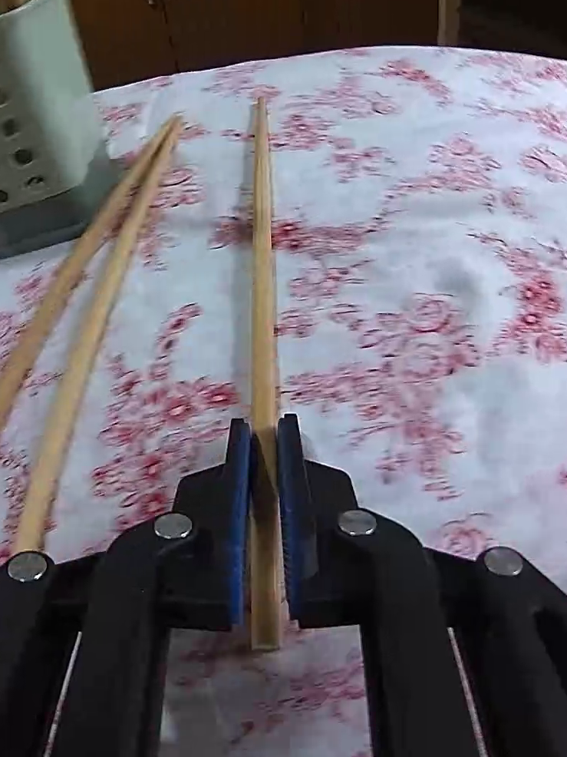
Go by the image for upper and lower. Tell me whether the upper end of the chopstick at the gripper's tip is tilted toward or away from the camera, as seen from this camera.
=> Away
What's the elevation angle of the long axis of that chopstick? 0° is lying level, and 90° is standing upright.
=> 1°
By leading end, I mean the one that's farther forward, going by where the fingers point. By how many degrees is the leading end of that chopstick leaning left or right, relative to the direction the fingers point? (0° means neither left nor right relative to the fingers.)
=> 1° left
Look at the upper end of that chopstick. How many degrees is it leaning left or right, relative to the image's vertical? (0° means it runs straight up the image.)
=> 1° left
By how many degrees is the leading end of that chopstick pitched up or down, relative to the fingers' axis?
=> 35° up
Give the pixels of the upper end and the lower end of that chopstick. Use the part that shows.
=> (x=261, y=98) and (x=268, y=649)
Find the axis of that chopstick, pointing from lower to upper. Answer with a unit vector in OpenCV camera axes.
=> (-0.03, -0.85, 0.53)
